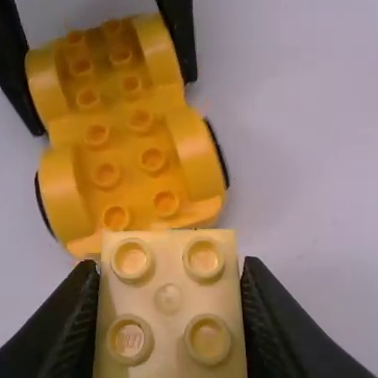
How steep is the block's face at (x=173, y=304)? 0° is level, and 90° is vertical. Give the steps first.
Normal (right, down, forward): x=-0.02, y=-0.42, z=-0.91
Up: x=-0.05, y=-0.42, z=-0.91
Result: 2°
